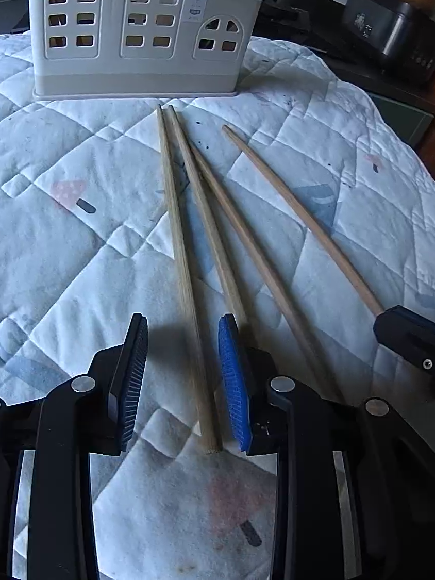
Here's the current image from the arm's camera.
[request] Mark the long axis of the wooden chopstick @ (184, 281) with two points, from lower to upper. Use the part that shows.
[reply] (212, 453) and (158, 107)
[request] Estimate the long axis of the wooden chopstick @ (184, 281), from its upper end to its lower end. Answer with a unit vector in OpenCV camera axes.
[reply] (0.19, 0.88, -0.43)
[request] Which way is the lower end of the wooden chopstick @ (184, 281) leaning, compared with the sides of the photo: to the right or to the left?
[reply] To the right.
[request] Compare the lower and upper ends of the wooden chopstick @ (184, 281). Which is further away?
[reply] The upper end.
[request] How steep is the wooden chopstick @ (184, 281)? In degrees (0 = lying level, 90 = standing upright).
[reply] 0 degrees.
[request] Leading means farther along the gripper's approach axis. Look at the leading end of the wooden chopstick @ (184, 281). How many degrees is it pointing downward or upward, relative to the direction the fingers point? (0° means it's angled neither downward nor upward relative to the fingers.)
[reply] 39 degrees upward.
